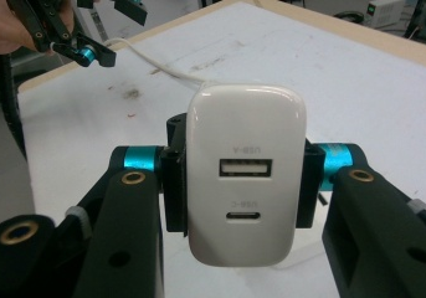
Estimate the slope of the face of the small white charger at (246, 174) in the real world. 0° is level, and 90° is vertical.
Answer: 57 degrees
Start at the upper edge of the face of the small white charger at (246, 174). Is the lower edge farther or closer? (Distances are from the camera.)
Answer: Farther
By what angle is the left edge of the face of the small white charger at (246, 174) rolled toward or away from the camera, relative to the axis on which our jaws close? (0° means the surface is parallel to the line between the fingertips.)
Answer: Away by 2 degrees
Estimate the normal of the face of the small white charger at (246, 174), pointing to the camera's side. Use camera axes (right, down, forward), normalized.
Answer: x=-0.01, y=0.24, z=-0.97
